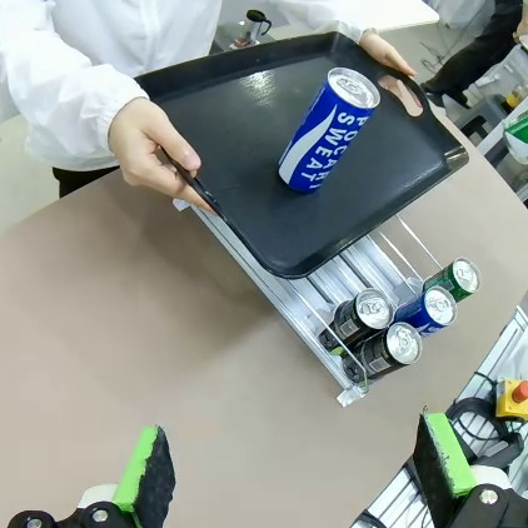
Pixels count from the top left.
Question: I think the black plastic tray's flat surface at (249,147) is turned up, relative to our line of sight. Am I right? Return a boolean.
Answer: True

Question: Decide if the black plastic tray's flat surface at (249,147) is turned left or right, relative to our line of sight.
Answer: Right

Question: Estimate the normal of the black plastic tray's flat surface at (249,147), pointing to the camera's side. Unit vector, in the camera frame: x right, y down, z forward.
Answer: [0.27, -0.43, -0.86]

